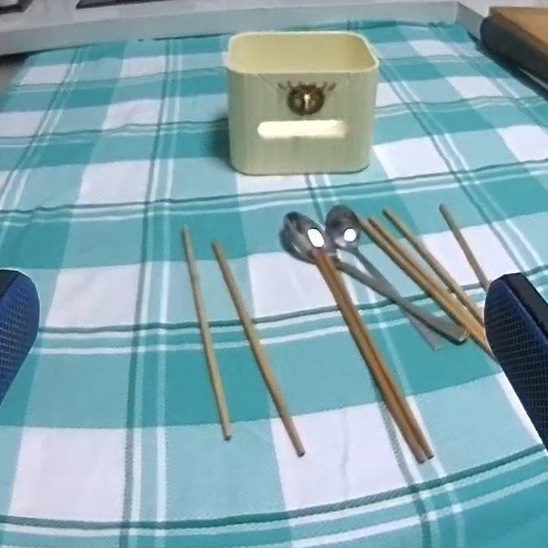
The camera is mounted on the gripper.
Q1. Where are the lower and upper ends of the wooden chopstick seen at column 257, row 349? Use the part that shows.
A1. column 302, row 455 and column 214, row 241

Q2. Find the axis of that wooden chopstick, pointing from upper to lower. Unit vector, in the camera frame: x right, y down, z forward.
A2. (0.32, 0.65, -0.69)

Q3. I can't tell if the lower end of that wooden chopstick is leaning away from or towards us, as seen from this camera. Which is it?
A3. Towards us

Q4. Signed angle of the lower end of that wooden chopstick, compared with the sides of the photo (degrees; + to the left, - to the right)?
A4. -22

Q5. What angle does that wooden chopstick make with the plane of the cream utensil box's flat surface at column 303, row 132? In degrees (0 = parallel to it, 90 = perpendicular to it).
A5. 73°

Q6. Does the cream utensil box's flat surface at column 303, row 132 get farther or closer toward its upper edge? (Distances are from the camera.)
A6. Closer

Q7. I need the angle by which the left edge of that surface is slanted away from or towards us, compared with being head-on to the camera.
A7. Towards us by 5°

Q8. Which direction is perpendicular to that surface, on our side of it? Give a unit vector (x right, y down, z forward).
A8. (0.03, 0.70, -0.71)

